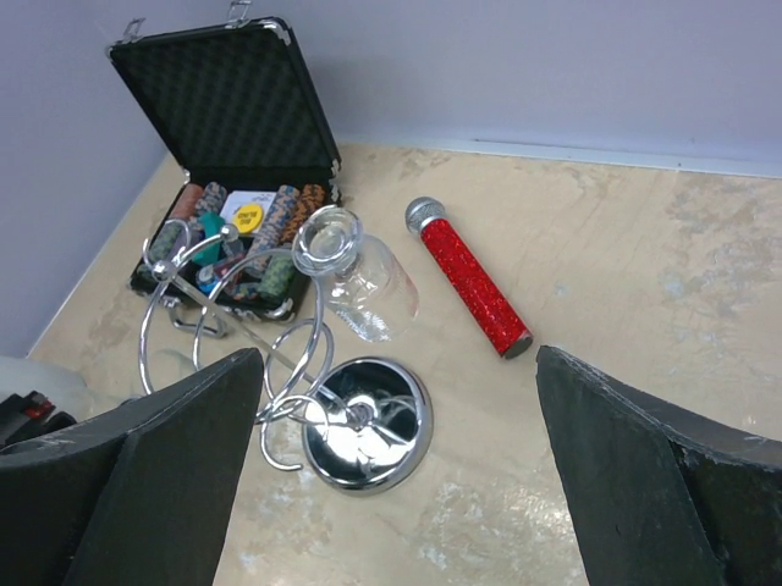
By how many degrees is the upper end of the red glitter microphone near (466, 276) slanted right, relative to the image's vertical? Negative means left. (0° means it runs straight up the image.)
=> -35
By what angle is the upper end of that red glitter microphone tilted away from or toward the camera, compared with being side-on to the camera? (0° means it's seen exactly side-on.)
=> 31 degrees away.
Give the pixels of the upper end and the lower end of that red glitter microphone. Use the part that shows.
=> (414, 200) and (520, 354)
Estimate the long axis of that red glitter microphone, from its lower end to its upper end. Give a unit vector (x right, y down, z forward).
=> (-0.41, -0.73, 0.54)
